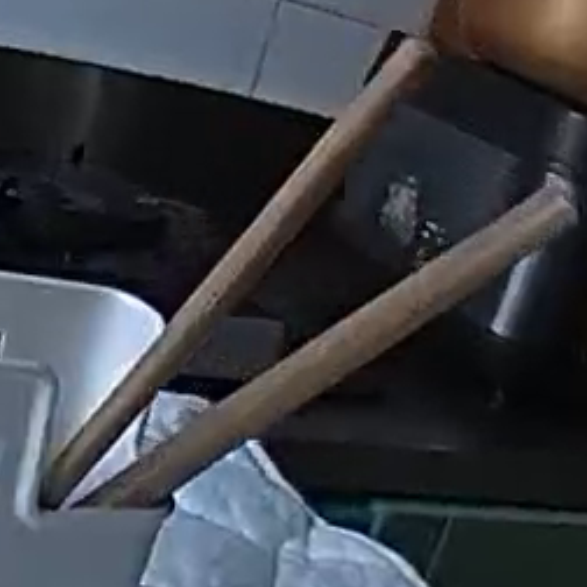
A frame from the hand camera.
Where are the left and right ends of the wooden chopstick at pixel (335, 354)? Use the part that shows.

(94, 514) and (574, 197)

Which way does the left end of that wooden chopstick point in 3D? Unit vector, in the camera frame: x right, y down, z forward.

(-0.80, 0.56, 0.21)

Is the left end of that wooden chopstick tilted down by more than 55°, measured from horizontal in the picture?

No

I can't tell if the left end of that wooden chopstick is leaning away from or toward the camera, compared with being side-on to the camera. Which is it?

Away

